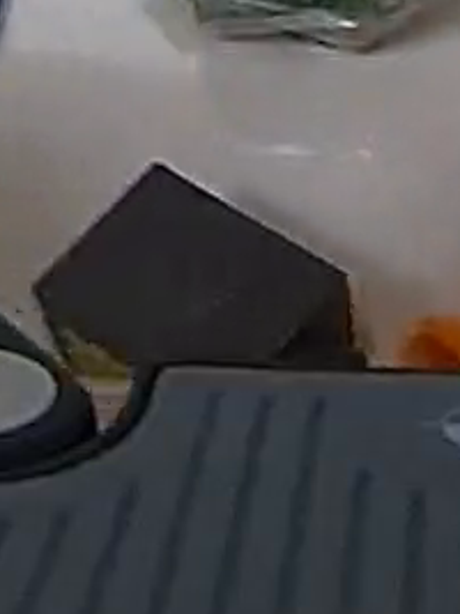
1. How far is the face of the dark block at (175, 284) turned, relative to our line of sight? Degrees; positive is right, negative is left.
-14
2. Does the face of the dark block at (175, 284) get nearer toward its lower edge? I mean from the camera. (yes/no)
yes
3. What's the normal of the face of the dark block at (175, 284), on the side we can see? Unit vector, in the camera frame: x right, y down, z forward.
x=-0.18, y=-0.51, z=-0.84
